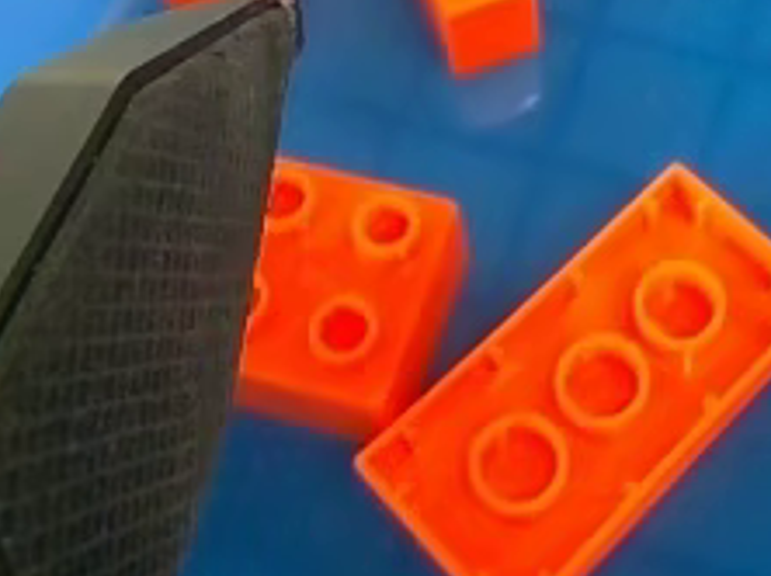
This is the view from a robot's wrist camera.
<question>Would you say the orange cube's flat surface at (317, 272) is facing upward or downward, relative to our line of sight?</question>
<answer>Up.</answer>
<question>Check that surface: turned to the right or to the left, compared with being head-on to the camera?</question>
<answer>Left.</answer>
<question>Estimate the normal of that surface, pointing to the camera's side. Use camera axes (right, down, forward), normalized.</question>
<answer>[-0.20, -0.28, -0.94]</answer>
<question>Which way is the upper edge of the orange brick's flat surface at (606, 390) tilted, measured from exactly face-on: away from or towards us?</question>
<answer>Away.</answer>
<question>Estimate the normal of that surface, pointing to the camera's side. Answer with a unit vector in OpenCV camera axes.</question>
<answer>[-0.09, -0.38, -0.92]</answer>
